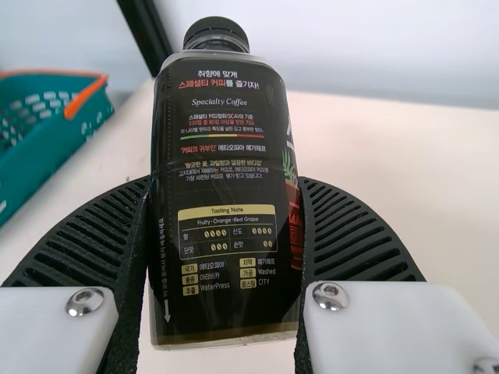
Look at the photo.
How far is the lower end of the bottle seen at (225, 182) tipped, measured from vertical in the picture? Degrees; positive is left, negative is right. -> -3
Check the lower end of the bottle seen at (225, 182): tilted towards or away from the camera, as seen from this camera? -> Towards the camera.
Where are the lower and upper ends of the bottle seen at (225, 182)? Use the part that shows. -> (233, 344) and (217, 17)
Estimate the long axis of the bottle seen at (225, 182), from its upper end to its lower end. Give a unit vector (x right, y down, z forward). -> (0.07, 0.96, -0.28)
